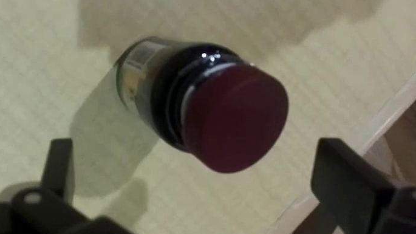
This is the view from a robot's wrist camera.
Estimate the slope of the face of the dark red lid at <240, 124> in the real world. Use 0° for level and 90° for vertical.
9°.
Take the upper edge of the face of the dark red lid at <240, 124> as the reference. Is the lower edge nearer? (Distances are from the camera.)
Nope.
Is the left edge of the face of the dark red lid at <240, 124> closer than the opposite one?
Yep.
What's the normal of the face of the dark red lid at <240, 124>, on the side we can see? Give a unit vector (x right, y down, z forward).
x=0.48, y=0.34, z=-0.81
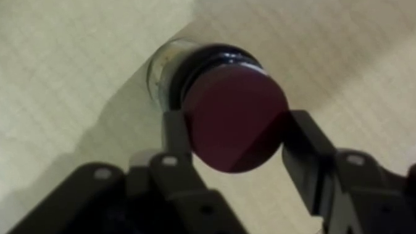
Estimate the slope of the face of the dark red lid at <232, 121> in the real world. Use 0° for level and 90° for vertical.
4°.
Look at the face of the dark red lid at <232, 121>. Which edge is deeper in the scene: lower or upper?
Lower.
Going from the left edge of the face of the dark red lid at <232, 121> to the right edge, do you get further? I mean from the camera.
Yep.
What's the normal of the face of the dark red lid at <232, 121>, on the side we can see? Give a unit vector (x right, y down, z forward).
x=0.21, y=0.25, z=-0.95
